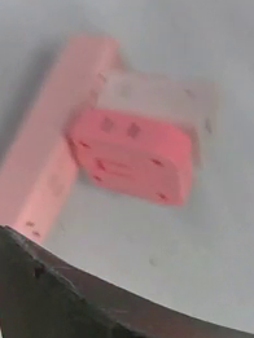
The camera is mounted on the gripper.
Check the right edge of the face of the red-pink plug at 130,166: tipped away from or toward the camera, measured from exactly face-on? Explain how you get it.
Normal (right, down, forward): x=-0.29, y=0.86, z=-0.43
Result: Toward
